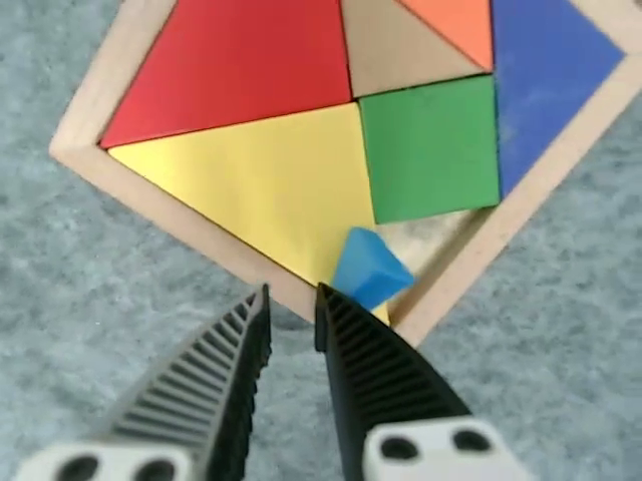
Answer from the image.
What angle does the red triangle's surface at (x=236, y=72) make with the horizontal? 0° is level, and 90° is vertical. 1 degree
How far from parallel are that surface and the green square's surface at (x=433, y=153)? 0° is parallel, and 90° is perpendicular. 1 degree
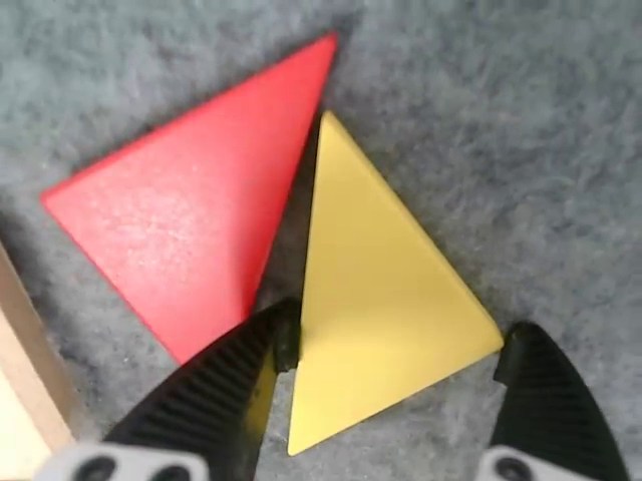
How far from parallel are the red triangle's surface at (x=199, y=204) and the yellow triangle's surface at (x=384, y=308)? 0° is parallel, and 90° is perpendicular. 2 degrees
